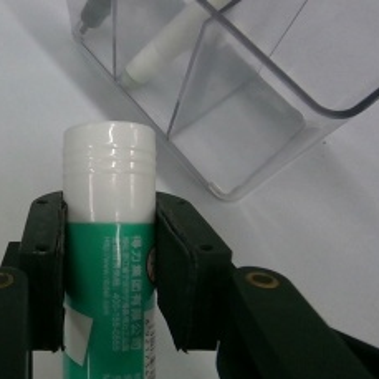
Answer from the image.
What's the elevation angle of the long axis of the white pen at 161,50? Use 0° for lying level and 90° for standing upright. 66 degrees
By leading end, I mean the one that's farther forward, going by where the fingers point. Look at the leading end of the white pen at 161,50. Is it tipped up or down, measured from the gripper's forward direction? down
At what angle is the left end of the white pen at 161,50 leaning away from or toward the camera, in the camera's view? away from the camera by 67 degrees
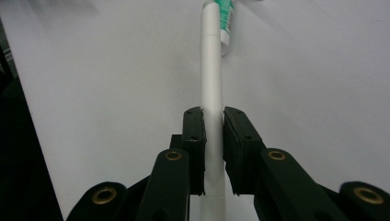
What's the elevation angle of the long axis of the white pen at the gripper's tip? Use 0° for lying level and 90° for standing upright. 11 degrees
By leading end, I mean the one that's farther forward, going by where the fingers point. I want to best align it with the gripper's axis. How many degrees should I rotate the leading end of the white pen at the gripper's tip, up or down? turn it down by 60 degrees
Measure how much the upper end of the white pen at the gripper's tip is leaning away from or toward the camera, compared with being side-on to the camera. away from the camera by 16 degrees
